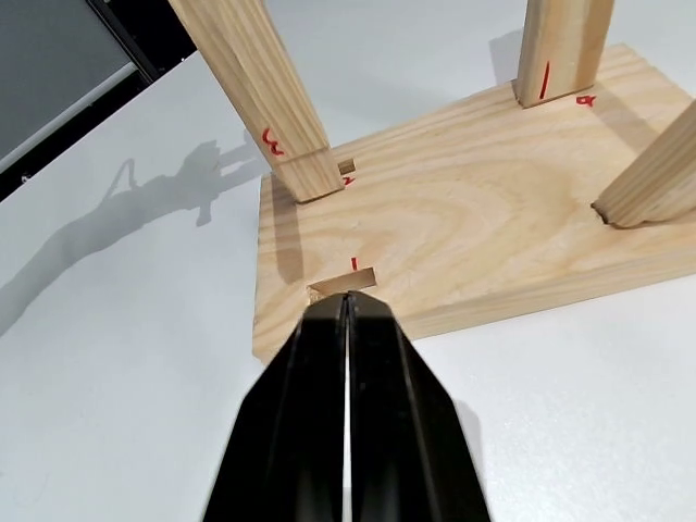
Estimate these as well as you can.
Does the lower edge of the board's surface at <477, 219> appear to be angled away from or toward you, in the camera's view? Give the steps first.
Normal (right, down, forward): [-0.33, -0.55, -0.77]
Result: Toward
